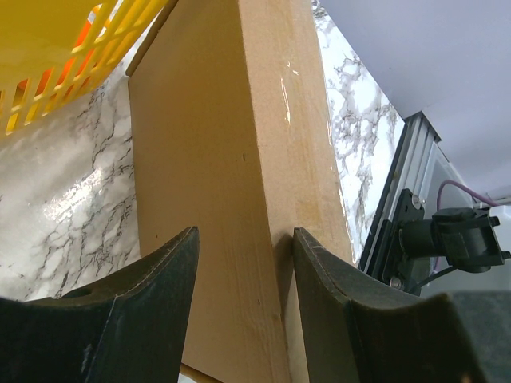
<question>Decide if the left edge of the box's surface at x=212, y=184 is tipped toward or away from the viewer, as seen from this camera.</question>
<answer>away</answer>
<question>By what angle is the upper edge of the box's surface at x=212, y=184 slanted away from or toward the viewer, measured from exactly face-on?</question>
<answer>away by 2°</answer>
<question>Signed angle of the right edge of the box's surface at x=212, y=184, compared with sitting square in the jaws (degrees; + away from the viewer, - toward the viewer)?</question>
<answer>-51</answer>
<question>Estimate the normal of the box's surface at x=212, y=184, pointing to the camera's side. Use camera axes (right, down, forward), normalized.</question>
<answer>x=-0.78, y=-0.01, z=-0.62</answer>
